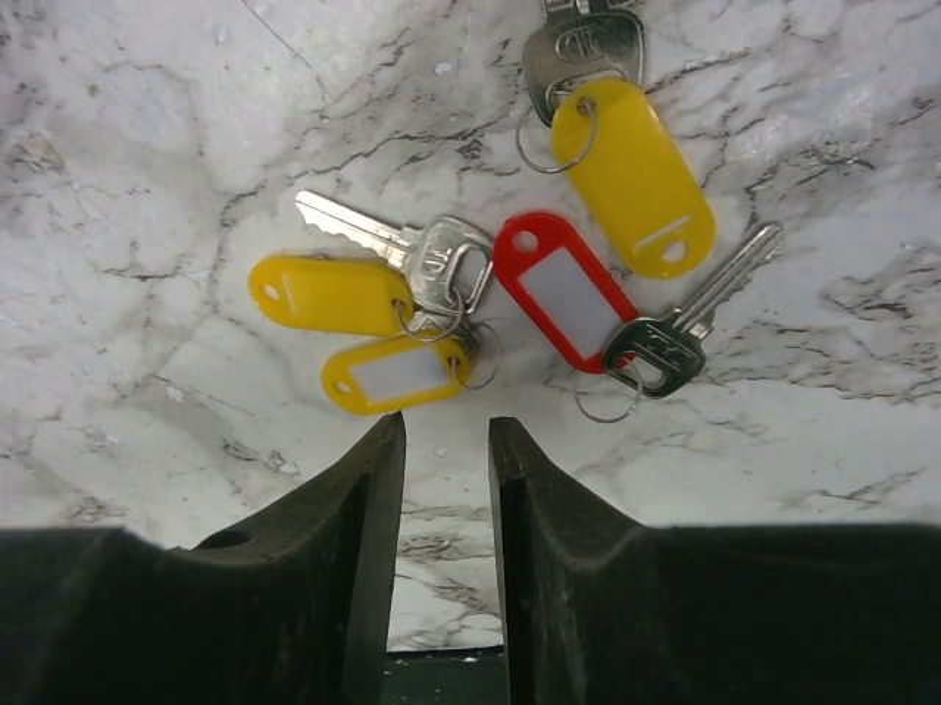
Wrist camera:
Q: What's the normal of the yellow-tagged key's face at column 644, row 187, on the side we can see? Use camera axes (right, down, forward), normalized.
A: x=-0.17, y=0.55, z=-0.82
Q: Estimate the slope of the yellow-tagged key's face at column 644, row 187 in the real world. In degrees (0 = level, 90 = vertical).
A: 2°
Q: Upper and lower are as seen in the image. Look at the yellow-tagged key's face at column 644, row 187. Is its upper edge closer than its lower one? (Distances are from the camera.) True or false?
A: True
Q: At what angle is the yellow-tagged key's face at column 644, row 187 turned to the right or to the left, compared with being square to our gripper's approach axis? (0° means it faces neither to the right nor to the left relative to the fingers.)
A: To the left by 11°
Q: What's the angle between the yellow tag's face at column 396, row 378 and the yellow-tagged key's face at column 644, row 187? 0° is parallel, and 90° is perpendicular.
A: 4°
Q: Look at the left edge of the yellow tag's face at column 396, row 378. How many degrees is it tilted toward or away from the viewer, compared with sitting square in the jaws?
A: Away from the viewer by 14°
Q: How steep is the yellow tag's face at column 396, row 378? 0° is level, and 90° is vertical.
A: 2°
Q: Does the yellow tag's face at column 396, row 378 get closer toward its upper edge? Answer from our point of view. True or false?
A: True
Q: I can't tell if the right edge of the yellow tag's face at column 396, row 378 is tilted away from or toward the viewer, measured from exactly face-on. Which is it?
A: Toward the viewer
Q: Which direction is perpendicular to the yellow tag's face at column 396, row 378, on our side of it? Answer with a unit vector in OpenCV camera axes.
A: x=-0.23, y=0.54, z=-0.81
